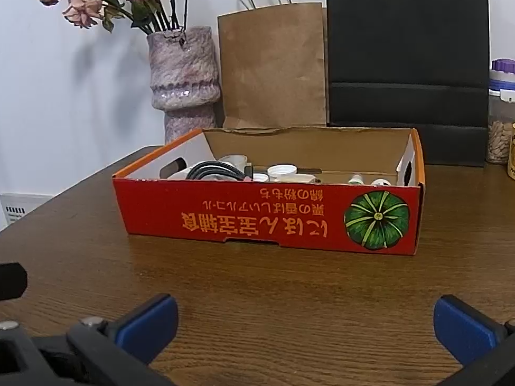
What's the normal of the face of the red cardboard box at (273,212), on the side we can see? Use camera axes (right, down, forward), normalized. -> (-0.32, 0.42, -0.85)
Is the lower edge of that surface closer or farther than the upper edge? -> Farther
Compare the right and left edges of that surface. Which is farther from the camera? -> Left
